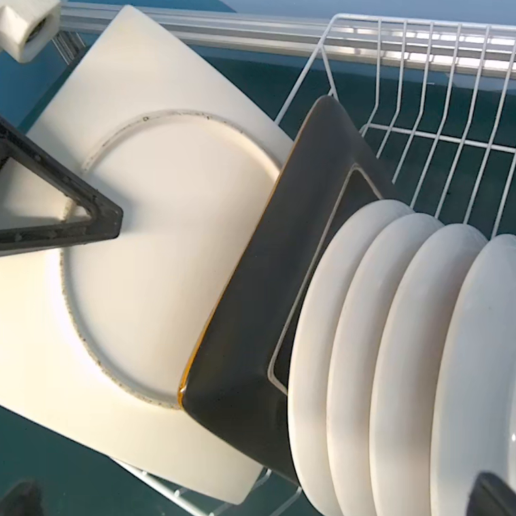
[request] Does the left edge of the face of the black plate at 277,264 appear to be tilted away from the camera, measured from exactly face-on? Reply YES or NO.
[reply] NO
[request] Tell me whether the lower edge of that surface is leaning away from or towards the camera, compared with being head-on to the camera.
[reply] Towards
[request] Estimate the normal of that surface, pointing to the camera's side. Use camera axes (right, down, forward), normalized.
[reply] x=0.44, y=-0.15, z=-0.88
